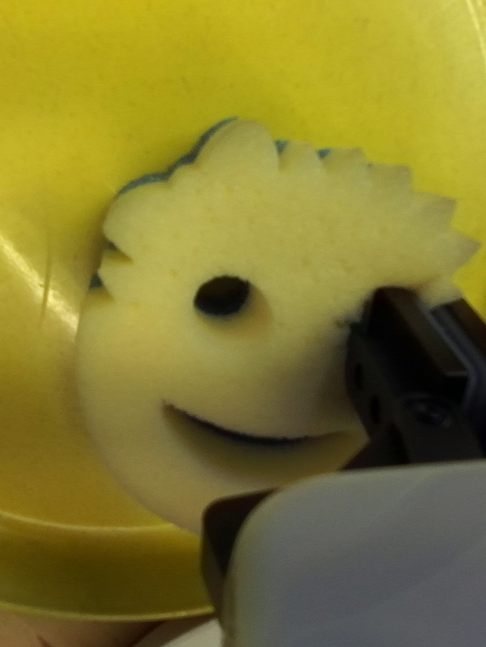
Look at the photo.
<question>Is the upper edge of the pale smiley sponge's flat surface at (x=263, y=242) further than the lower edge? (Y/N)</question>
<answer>N</answer>
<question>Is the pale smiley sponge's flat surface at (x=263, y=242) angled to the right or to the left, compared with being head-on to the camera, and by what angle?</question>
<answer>5 degrees to the right.</answer>
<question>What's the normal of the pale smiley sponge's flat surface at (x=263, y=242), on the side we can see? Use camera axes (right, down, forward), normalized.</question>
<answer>[0.05, 0.35, -0.94]</answer>
